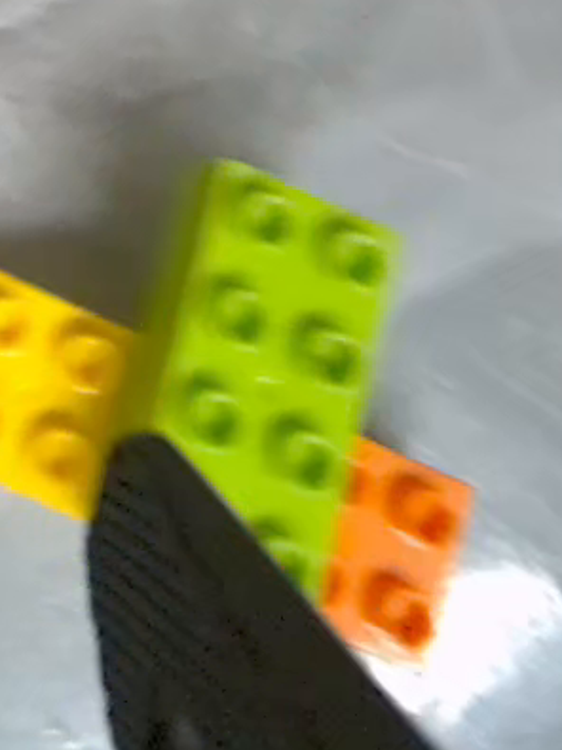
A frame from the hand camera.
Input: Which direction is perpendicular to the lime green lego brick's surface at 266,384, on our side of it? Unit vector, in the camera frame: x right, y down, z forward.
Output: x=0.44, y=0.06, z=-0.90
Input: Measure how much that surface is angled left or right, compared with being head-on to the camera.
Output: right by 25 degrees
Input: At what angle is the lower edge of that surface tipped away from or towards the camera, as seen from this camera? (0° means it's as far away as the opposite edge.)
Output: away from the camera by 5 degrees
